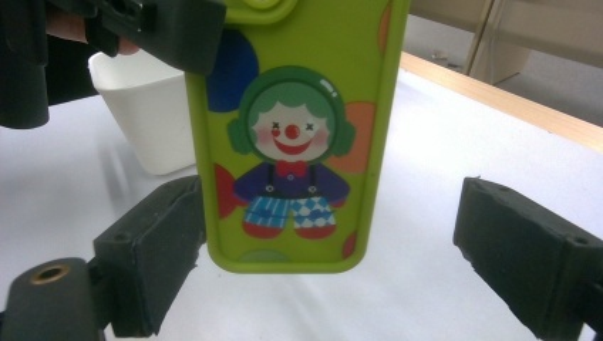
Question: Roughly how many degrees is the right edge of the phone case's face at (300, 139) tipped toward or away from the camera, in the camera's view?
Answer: 2 degrees away from the camera

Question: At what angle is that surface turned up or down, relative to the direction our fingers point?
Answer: 5 degrees down

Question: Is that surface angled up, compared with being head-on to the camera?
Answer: No

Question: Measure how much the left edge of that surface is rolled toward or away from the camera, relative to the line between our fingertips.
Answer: 1 degree toward the camera

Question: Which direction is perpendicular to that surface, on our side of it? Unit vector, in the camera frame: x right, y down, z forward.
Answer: (0.03, 0.39, -0.92)

